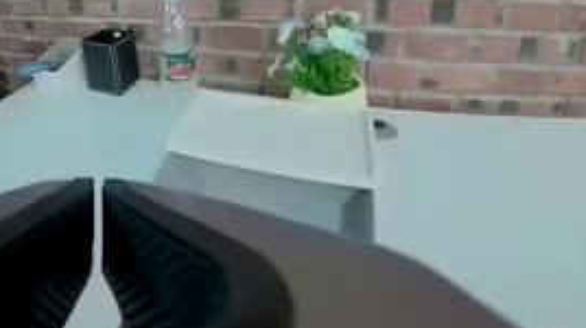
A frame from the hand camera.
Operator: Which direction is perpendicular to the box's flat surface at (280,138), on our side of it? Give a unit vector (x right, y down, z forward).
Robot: [0.12, -0.74, -0.66]
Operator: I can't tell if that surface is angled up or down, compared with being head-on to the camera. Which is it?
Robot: Up.
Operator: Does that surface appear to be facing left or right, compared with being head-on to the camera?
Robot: Right.
